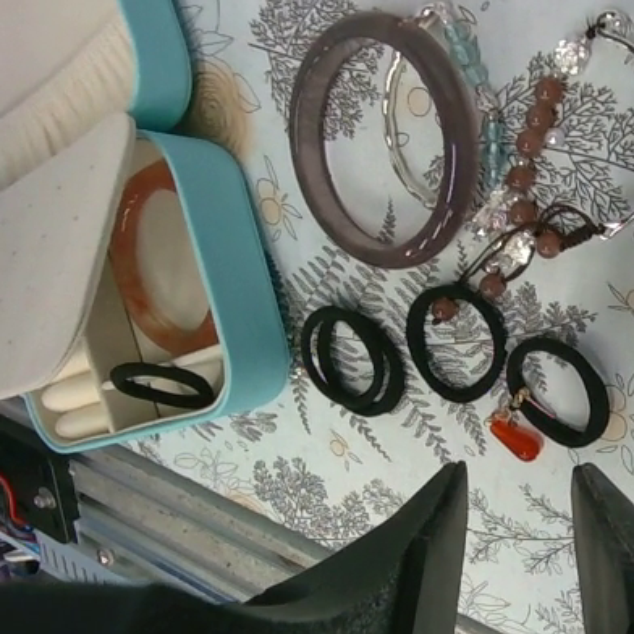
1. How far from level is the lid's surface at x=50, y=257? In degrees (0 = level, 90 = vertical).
35°
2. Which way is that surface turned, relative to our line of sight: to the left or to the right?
left
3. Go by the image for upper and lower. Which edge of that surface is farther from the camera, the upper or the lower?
upper
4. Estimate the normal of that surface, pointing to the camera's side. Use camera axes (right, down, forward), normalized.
x=-0.75, y=-0.35, z=-0.56
